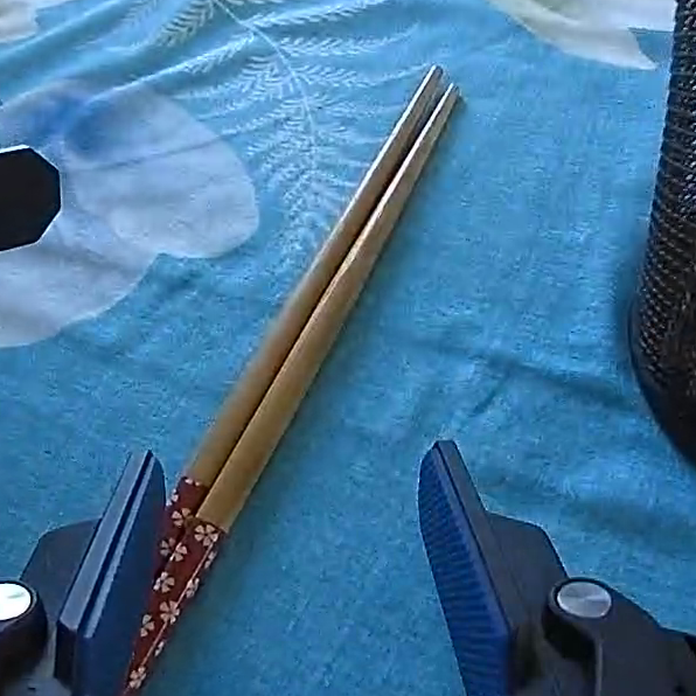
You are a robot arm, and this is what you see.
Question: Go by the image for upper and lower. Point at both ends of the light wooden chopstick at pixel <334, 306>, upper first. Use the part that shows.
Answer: <455, 86> and <210, 524>

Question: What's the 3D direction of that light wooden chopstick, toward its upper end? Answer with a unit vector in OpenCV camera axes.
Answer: [0.41, -0.78, 0.47]

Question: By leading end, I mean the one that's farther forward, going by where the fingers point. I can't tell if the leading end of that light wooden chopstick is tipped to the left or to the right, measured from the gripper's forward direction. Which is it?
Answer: Right.

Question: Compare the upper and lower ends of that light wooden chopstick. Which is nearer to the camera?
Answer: Lower.

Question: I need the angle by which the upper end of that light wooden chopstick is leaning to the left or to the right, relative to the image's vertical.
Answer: 29° right.

